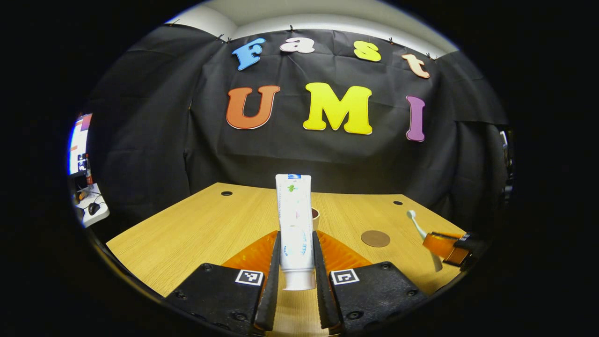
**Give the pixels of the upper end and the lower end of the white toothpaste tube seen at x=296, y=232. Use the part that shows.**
x=293, y=173 and x=299, y=290

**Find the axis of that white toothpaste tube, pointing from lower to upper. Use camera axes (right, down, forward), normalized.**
[-0.05, -0.81, 0.59]

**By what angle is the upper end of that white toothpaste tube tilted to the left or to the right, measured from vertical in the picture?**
Left by 3 deg

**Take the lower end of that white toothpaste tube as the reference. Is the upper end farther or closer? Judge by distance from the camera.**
Farther

